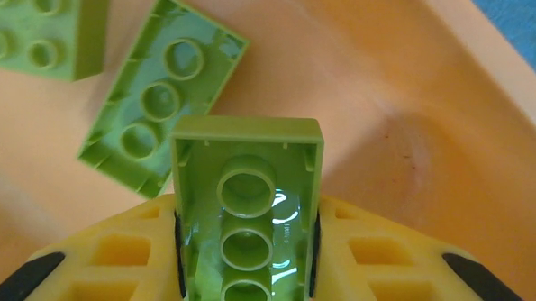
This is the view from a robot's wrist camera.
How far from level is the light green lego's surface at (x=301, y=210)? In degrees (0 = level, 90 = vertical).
5°.
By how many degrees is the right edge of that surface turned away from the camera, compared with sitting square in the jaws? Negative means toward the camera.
-1
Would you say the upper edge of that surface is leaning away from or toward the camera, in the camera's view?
Toward the camera.
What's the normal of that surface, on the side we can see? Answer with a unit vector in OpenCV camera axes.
x=0.02, y=0.41, z=-0.91
